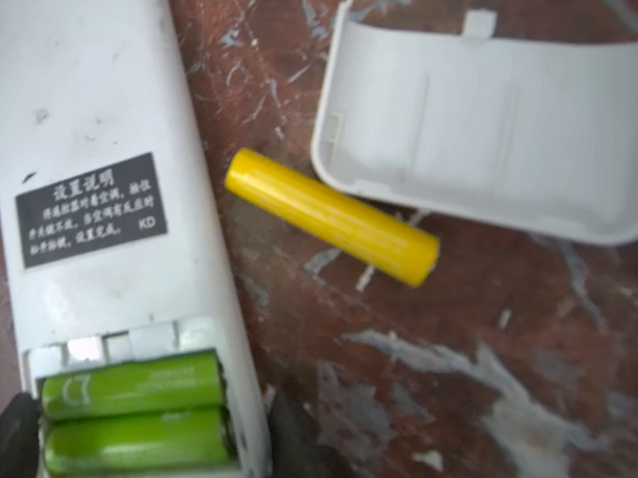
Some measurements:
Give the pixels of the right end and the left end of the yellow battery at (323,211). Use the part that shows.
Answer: (431,269) and (231,162)
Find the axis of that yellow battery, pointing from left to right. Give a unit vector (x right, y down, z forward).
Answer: x=0.88, y=0.47, z=0.01
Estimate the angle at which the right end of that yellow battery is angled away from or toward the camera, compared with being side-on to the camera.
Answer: 0°
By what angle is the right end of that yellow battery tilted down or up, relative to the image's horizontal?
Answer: 28° down
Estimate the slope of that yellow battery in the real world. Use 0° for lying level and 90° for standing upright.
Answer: 1°
